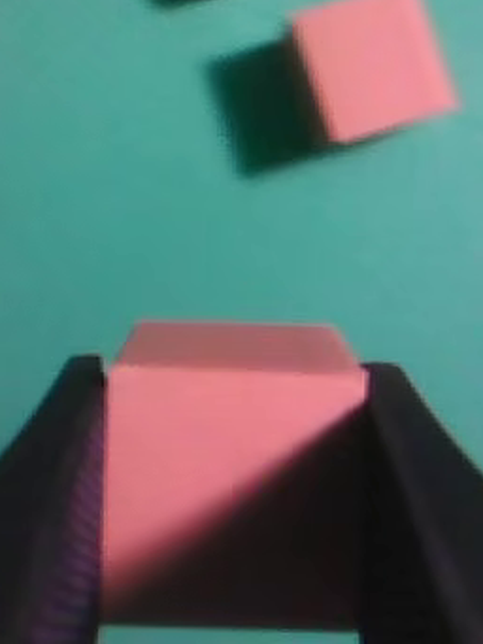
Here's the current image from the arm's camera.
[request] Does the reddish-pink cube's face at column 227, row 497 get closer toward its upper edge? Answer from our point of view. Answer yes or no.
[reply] Yes.
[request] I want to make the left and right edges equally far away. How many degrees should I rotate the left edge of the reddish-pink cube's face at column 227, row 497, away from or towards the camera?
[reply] Turn it 1 degree away from the camera.
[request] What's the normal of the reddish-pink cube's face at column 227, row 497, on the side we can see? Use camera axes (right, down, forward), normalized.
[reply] (0.04, 0.19, -0.98)
